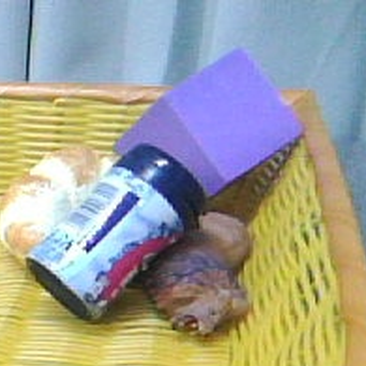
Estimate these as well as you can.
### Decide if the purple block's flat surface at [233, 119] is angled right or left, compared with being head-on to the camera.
Right.

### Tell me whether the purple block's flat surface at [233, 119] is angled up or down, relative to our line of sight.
Up.

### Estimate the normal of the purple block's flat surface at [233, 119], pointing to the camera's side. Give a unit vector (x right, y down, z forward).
(0.40, -0.39, -0.83)

